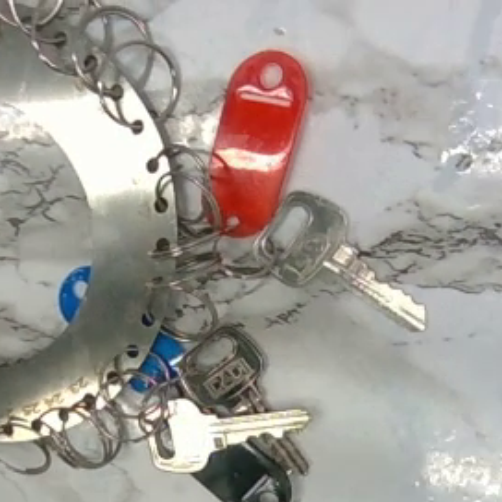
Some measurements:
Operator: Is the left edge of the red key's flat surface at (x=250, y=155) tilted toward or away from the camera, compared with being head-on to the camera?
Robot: Away from the camera.
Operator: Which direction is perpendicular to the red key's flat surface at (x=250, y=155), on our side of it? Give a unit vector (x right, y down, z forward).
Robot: (-0.18, 0.09, -0.98)
